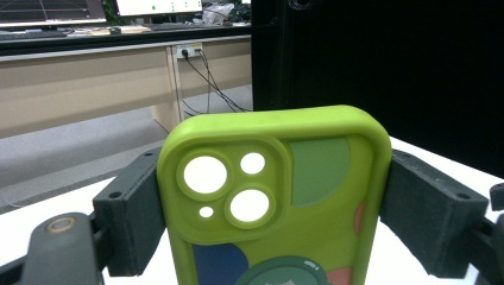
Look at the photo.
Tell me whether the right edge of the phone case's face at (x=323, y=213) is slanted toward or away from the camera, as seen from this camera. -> away
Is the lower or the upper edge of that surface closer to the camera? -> upper
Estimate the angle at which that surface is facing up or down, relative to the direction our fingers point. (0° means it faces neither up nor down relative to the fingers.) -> down by 1°
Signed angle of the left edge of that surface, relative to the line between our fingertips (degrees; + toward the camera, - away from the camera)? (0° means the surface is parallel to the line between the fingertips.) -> 6
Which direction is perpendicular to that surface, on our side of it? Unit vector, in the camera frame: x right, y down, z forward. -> (0.11, 0.32, -0.94)
